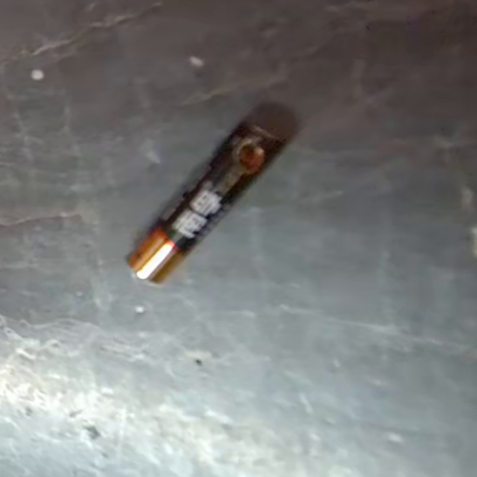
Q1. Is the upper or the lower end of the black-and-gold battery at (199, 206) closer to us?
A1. upper

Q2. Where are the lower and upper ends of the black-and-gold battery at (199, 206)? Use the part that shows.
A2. (136, 275) and (269, 130)

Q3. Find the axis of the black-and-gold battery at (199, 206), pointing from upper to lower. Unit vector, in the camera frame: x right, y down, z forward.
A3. [-0.61, 0.76, 0.22]

